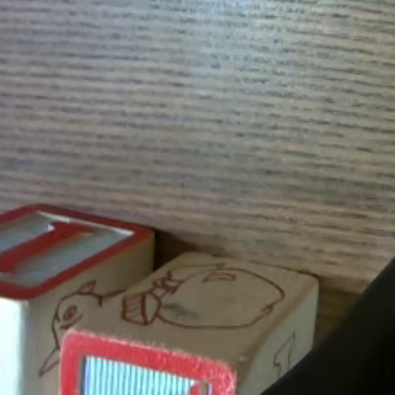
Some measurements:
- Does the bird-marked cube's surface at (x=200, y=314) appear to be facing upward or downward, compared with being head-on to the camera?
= up
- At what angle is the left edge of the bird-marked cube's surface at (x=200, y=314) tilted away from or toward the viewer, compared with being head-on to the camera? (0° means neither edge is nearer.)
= 0 deg
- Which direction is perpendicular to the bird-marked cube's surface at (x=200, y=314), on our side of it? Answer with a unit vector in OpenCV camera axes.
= x=0.03, y=-0.93, z=-0.38
